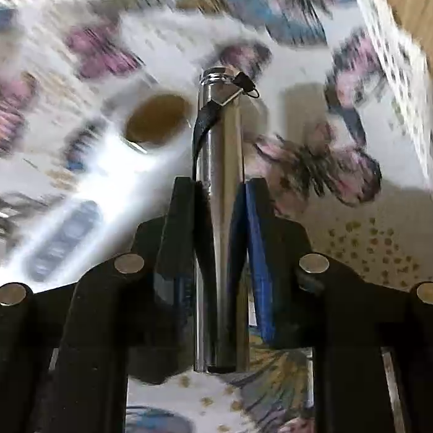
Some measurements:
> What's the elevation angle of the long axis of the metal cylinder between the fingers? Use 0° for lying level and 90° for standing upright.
4°.
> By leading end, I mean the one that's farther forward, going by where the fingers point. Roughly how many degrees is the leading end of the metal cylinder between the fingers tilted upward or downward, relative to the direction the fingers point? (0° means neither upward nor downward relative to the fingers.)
42° up.
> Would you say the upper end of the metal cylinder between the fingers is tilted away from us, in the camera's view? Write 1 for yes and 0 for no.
1
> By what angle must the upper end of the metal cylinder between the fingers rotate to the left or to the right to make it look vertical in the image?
0°.
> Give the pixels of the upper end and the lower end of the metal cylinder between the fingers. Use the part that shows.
(x=221, y=98) and (x=220, y=372)
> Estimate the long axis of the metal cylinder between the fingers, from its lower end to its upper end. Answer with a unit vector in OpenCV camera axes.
[0.00, -0.96, 0.28]
